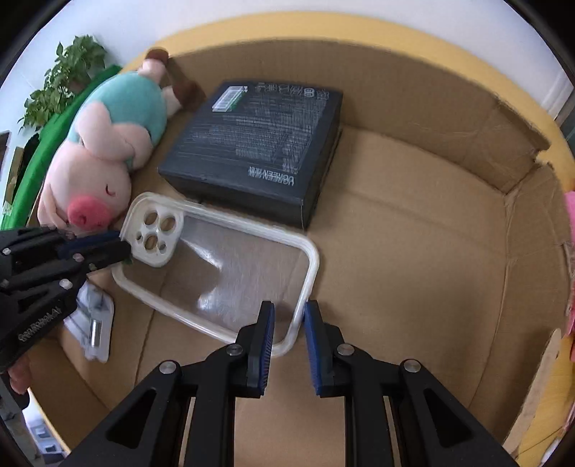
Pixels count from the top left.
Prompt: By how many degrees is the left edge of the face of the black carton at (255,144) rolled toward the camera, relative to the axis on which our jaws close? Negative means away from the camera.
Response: -6

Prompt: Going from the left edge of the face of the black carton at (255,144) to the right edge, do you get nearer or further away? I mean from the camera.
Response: nearer

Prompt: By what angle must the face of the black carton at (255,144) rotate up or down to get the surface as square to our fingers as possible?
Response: turn it 28 degrees down

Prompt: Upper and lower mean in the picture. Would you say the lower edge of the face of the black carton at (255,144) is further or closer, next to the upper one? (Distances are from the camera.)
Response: closer

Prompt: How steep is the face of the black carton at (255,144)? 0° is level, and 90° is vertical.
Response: 2 degrees

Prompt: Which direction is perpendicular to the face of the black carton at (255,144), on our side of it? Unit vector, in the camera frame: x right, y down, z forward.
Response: [-0.10, -0.29, -0.95]

